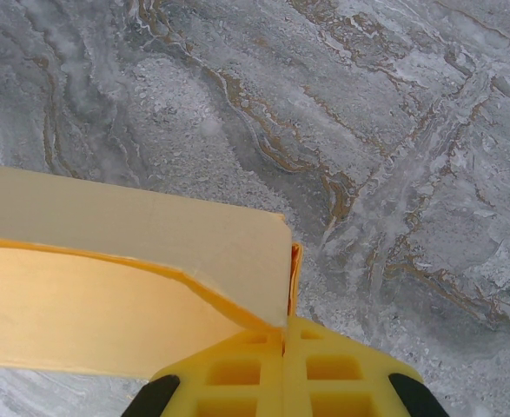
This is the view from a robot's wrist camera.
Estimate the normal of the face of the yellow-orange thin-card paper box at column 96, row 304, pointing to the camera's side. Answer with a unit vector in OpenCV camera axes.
x=-0.01, y=0.16, z=-0.99
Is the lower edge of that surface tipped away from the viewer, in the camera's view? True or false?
True.
